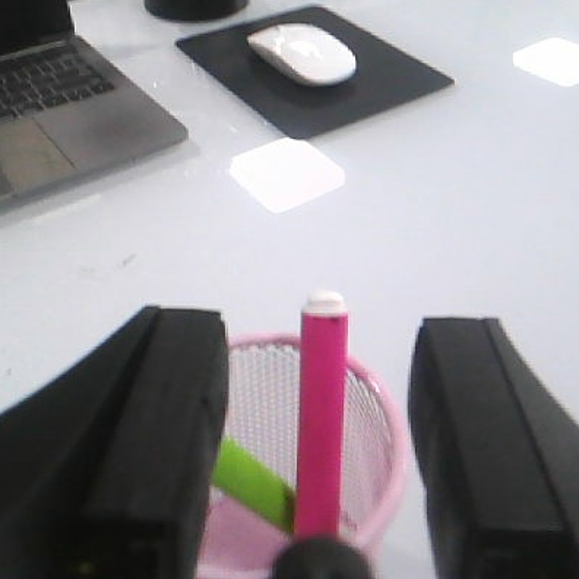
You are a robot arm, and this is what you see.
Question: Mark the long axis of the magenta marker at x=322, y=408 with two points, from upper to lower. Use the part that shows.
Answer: x=326, y=291 and x=318, y=538

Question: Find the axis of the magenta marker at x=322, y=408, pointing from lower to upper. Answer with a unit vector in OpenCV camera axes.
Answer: [0.02, -0.96, -0.27]

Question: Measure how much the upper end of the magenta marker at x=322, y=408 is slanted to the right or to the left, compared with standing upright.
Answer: 0°

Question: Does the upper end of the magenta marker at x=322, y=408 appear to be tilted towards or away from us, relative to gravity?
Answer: away

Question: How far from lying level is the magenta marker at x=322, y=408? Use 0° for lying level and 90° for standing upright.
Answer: 60°

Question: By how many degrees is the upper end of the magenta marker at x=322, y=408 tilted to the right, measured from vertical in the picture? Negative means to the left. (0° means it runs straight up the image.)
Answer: 2

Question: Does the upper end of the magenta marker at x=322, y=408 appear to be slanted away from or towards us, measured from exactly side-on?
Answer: towards

